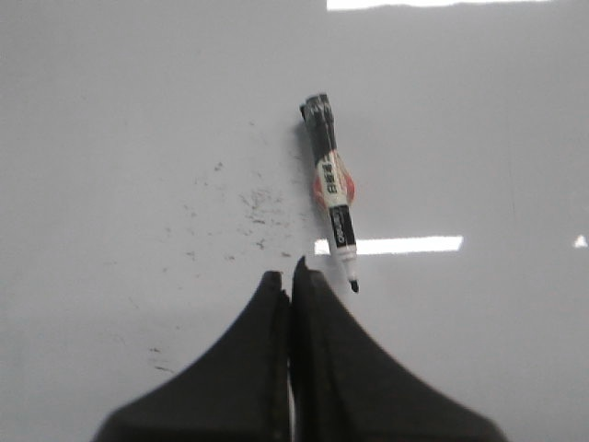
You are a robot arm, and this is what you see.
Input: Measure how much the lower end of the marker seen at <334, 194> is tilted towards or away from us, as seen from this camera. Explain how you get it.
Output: Ends: lower <355, 292>; upper <313, 96>
Axis, upper to lower (right, down, forward): (0.19, 0.98, -0.08)
Result: Towards by 7 degrees
